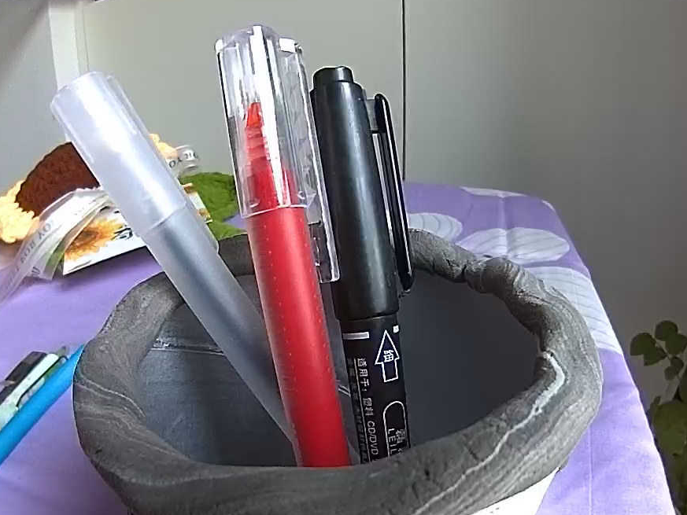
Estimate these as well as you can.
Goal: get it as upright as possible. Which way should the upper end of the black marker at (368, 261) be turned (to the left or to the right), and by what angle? turn it right by 6 degrees
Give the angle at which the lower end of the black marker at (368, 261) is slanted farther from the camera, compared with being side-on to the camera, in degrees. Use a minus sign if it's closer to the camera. 1
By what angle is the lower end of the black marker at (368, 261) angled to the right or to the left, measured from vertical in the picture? right by 6 degrees
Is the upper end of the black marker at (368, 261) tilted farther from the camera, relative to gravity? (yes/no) yes
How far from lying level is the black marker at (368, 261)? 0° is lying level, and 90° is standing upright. 66 degrees
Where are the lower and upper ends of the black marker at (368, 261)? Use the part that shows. (386, 459) and (345, 65)
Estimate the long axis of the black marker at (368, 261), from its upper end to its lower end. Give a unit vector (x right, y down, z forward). (0.11, 0.99, 0.00)
